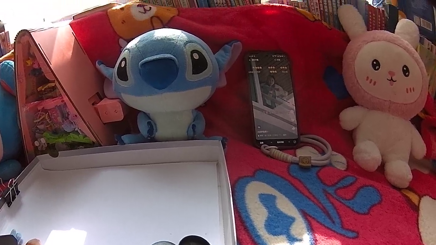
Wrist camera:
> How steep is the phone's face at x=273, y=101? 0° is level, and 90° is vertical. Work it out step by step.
Normal (right, down, forward): [-0.04, -0.10, -0.99]
Up: [0.01, -0.91, -0.42]
Result: 60°
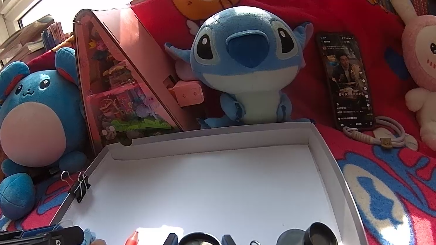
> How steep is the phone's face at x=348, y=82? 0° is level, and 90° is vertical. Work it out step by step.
Normal (right, down, forward): [-0.23, -0.02, -0.97]
Up: [-0.15, -0.88, -0.46]
Result: 60°
